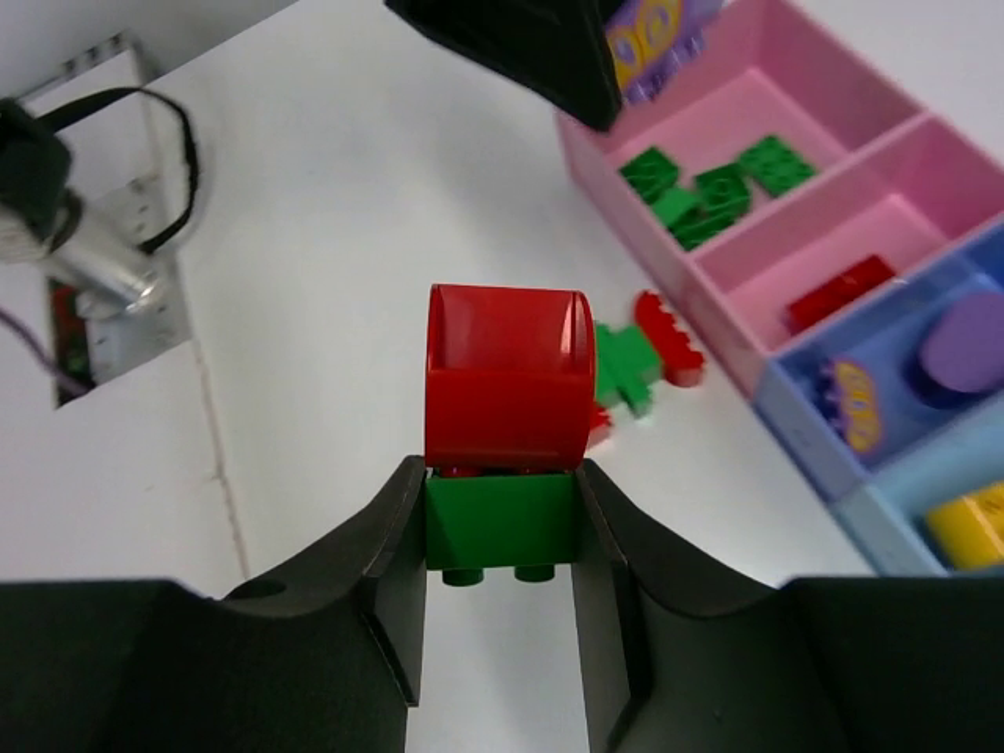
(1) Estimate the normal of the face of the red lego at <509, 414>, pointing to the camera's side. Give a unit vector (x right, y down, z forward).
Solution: x=0.07, y=0.39, z=-0.92
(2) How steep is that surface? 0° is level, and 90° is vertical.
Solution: 48 degrees.
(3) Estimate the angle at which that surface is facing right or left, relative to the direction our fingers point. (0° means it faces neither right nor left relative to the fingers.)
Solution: Right by 5 degrees.
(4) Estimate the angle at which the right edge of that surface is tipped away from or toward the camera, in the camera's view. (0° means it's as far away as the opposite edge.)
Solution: Away by 5 degrees.
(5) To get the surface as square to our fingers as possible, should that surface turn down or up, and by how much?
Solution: Turn it down by 25 degrees.
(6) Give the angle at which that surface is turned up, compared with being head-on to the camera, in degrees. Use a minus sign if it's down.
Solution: -26
